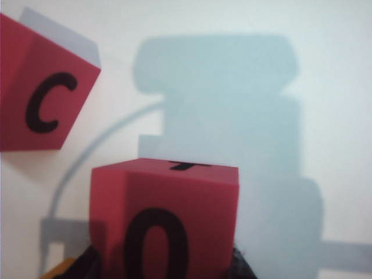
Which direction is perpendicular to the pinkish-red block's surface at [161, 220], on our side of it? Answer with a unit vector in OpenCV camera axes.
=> [-0.16, 0.05, -0.99]
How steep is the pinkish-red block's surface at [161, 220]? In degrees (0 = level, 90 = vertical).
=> 3°.
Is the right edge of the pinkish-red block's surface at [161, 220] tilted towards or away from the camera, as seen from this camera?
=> Towards.
